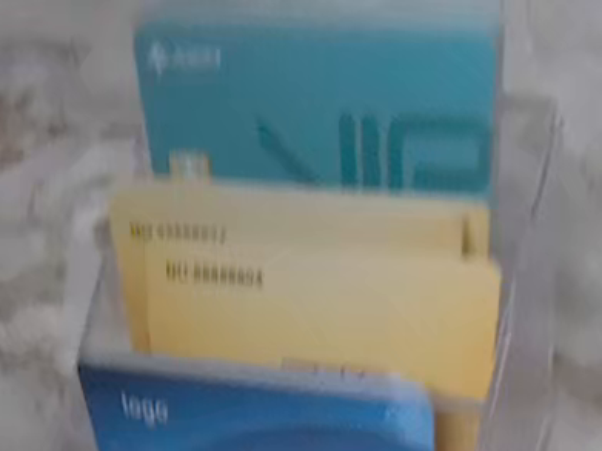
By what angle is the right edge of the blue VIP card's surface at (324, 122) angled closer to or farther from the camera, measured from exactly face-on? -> closer by 22°
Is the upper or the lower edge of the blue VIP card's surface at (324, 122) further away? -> lower
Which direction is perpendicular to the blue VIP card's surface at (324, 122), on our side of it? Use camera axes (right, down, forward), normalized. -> (-0.38, 0.25, -0.89)
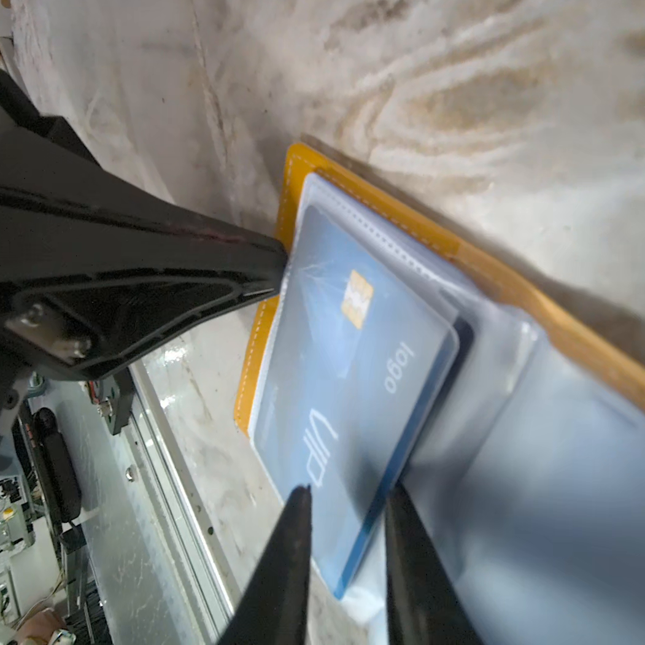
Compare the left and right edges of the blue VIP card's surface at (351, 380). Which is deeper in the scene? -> left
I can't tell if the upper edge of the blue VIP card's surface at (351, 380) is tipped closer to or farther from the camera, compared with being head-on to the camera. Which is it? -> closer
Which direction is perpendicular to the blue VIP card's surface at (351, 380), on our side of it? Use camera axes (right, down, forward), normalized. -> (-0.79, 0.11, -0.60)
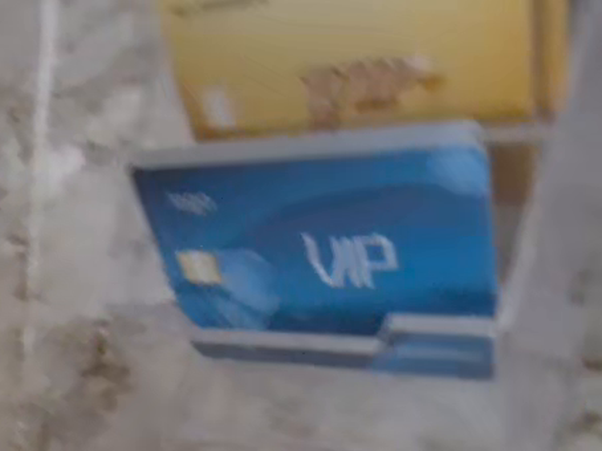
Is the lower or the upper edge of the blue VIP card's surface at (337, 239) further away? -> lower
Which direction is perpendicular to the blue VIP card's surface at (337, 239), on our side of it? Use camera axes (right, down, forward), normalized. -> (-0.43, 0.58, -0.69)
